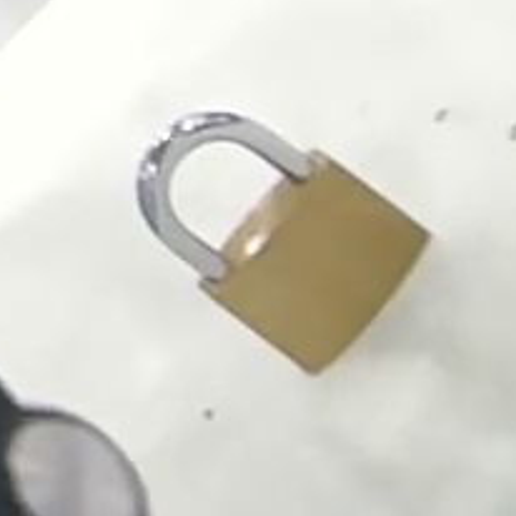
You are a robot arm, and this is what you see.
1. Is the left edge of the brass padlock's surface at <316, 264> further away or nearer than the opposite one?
Nearer.
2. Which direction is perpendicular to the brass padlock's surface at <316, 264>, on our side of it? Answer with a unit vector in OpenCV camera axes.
x=0.29, y=0.31, z=-0.91
